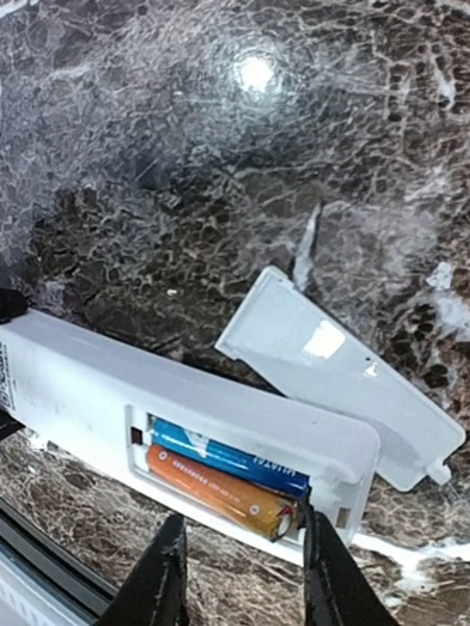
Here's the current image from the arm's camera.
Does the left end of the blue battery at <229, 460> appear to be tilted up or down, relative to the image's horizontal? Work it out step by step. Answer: Ends: left <152, 429>; right <308, 489>
Result: Up
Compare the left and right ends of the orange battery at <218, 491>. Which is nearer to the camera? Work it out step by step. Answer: Ends: left <146, 454>; right <292, 526>
Axis, right to left (right, down, forward): [-0.85, -0.28, 0.44]
Result: Right
